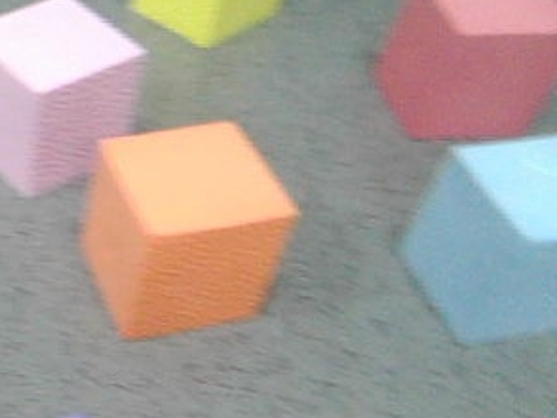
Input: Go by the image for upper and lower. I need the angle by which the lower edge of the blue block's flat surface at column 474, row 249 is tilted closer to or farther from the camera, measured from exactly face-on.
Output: 7° farther
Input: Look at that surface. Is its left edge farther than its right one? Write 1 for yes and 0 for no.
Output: 1
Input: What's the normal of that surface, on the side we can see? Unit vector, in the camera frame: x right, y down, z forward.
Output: (-0.88, 0.07, -0.46)
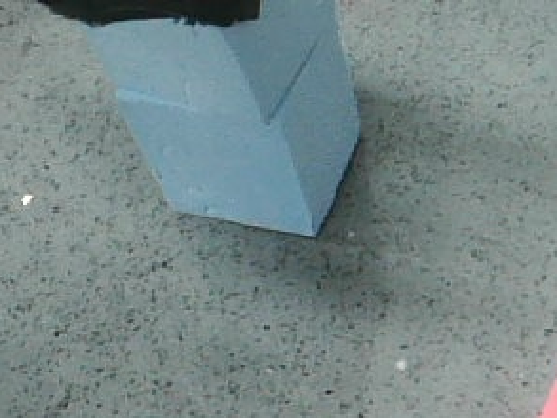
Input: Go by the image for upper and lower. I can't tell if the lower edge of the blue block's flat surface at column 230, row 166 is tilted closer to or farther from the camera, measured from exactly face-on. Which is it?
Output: Farther
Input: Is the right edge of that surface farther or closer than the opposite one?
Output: Closer
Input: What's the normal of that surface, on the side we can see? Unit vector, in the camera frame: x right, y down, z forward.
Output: (-0.36, 0.72, -0.59)
